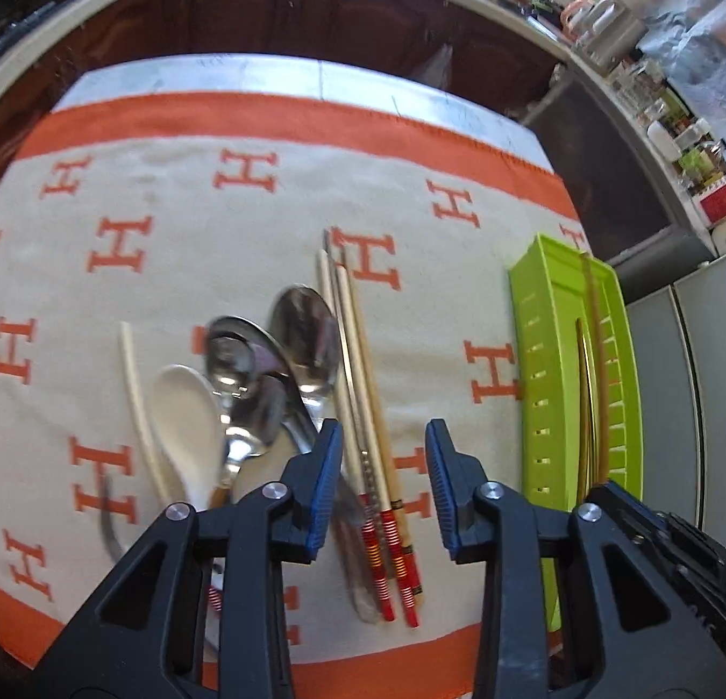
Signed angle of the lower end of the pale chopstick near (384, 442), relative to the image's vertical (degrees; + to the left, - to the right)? -12
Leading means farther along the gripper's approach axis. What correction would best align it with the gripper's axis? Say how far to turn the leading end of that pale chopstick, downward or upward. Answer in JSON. {"turn": "down", "degrees": 60}
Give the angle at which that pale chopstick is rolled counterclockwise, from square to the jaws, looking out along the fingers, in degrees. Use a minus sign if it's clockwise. 14
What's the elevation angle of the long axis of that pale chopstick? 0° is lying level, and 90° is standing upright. 0°
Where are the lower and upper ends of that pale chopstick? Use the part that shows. (421, 606) and (350, 274)
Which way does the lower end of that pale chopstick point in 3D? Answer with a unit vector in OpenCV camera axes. x=0.19, y=0.96, z=-0.22
